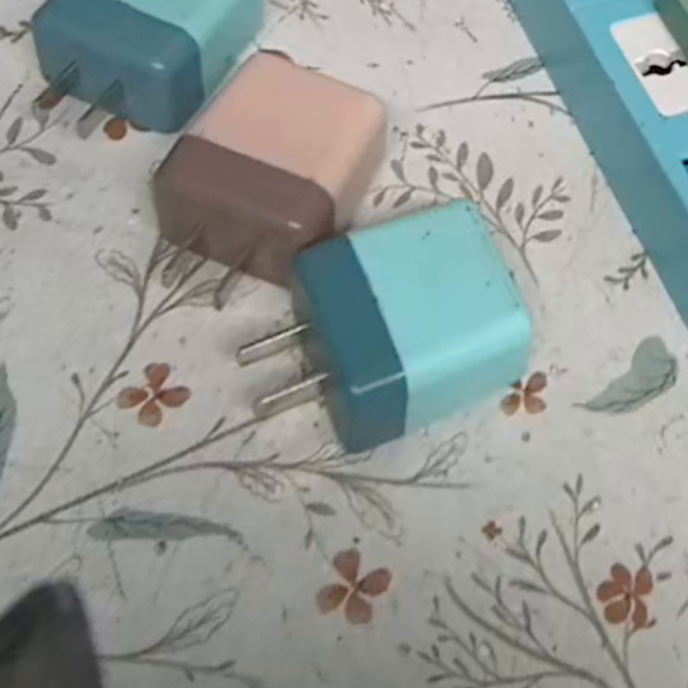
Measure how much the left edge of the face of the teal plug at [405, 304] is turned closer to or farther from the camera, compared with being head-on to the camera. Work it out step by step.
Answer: Normal (right, down, forward): [0.01, -0.50, -0.87]
Result: 3° closer to the camera
